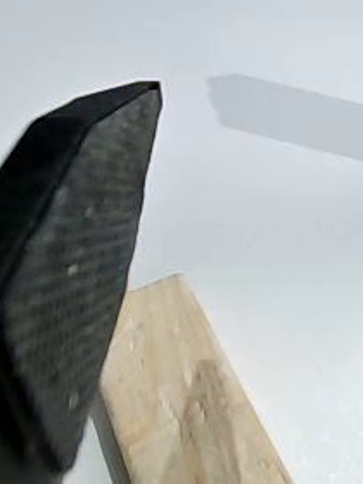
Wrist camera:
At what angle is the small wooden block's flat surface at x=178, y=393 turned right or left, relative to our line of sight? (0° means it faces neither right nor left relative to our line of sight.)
left by 7°
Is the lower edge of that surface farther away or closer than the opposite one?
closer
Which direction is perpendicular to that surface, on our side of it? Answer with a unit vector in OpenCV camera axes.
[-0.12, -0.54, -0.84]
